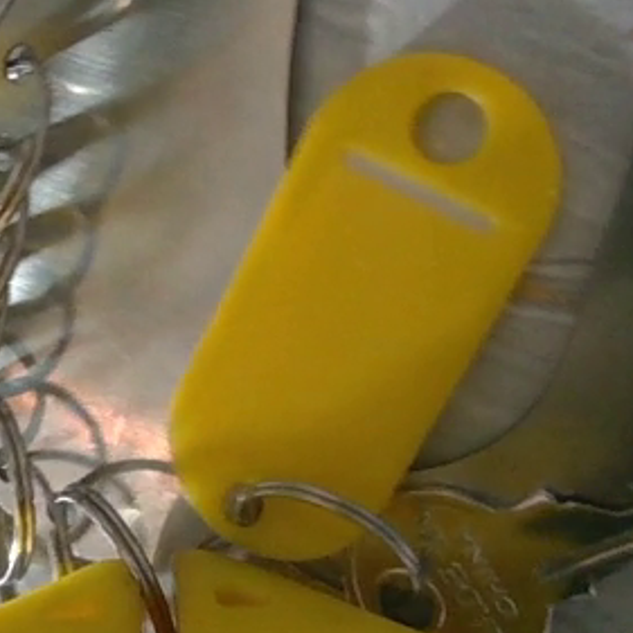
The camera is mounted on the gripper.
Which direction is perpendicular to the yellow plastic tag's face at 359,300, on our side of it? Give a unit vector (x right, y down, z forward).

x=-0.23, y=0.09, z=-0.97

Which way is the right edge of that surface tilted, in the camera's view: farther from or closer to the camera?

Closer

